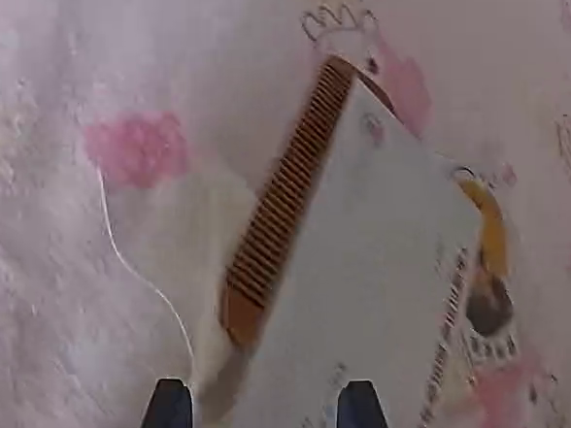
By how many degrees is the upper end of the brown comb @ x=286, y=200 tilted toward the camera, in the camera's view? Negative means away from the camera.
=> -37
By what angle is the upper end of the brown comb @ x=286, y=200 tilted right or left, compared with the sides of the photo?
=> 22 degrees right.
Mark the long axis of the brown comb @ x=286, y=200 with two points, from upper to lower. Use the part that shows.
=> x=343, y=59 and x=228, y=342
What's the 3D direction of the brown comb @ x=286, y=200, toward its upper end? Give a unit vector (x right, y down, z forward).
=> x=0.31, y=-0.77, z=0.55
